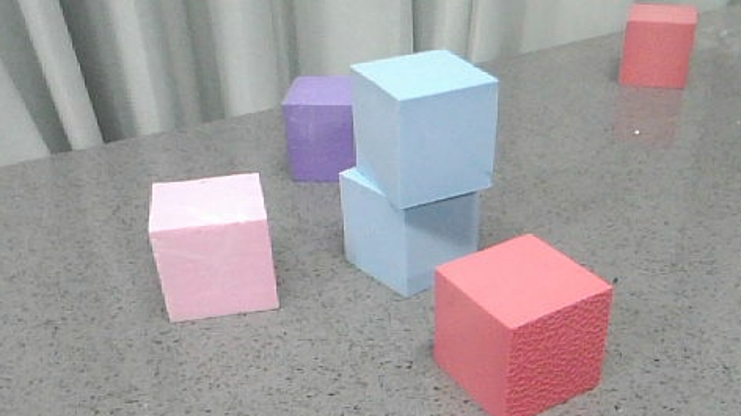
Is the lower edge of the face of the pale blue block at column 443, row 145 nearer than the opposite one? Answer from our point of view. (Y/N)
N
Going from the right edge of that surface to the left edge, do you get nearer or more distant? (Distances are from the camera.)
Nearer.
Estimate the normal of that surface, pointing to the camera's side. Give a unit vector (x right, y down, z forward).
(0.42, 0.40, -0.81)
